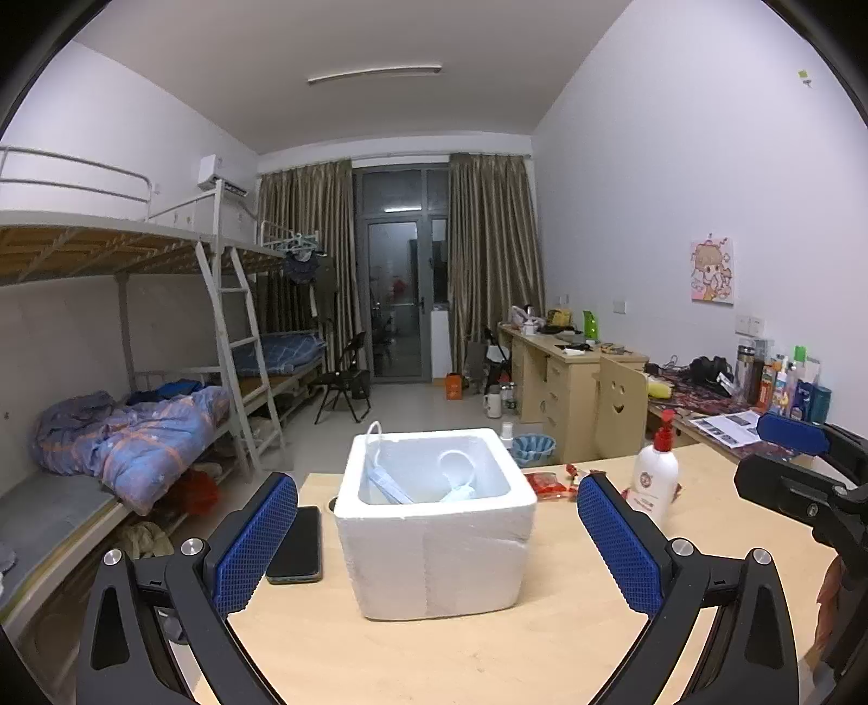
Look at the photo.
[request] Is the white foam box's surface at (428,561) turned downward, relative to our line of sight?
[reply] yes
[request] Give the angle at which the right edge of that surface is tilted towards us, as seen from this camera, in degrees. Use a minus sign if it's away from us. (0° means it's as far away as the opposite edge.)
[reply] -7
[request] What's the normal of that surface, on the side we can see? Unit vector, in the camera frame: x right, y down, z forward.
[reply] (0.10, 0.17, -0.98)
